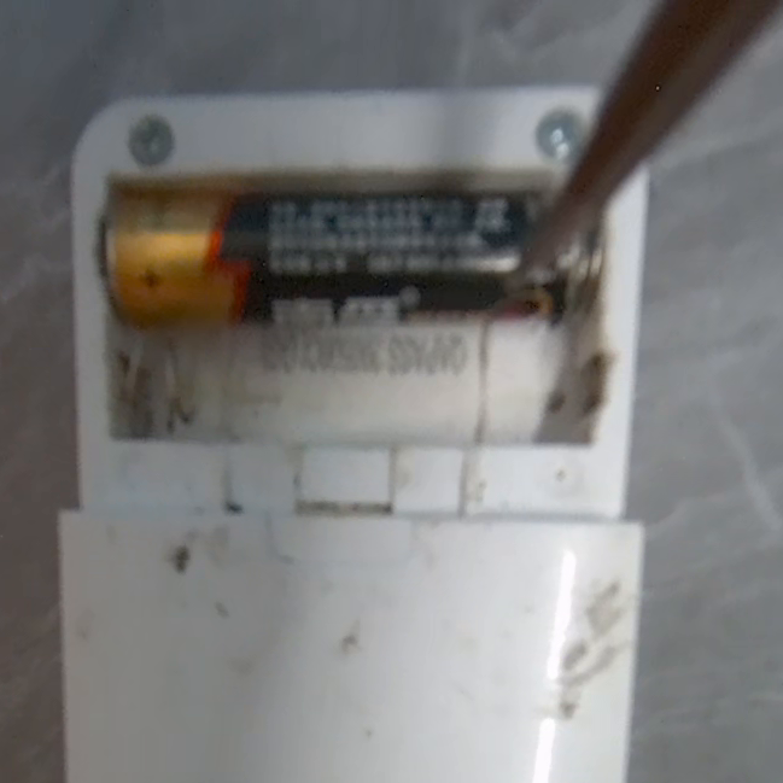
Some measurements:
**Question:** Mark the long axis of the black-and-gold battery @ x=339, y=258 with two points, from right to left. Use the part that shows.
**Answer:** x=576, y=253 and x=103, y=264

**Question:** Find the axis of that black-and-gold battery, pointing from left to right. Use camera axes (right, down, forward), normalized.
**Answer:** (1.00, 0.00, -0.01)

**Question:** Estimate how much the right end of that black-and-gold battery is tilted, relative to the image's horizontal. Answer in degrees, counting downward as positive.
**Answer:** -1

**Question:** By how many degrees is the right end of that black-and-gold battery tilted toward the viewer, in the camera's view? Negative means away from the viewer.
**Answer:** 4

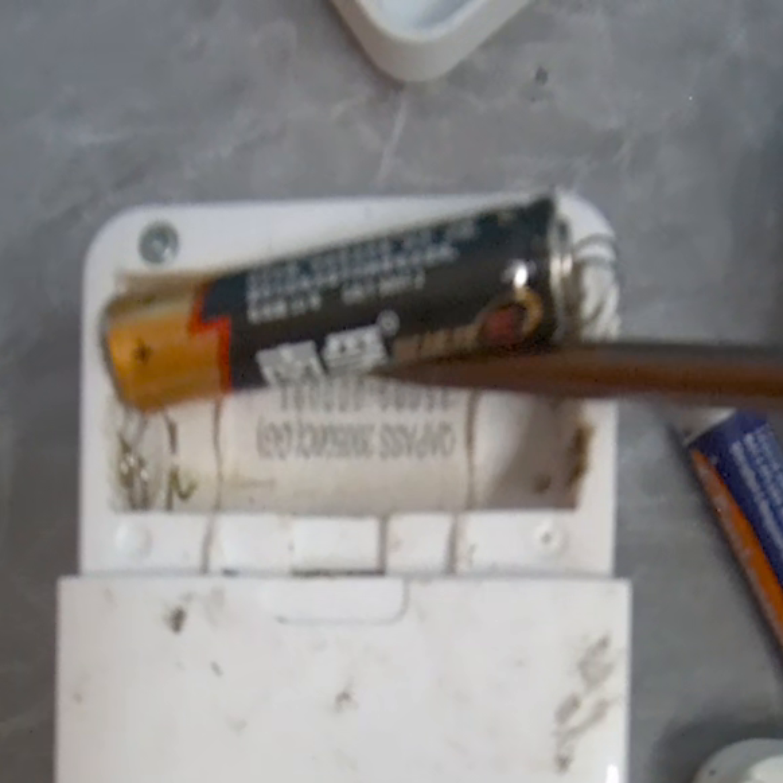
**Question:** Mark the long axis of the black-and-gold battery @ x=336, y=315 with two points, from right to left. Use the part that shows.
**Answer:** x=573, y=264 and x=108, y=364

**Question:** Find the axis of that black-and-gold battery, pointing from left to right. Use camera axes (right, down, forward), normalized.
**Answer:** (0.99, -0.16, -0.07)

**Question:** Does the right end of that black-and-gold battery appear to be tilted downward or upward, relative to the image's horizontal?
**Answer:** up

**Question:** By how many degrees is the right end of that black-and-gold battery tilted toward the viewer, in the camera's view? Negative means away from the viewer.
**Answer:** 7

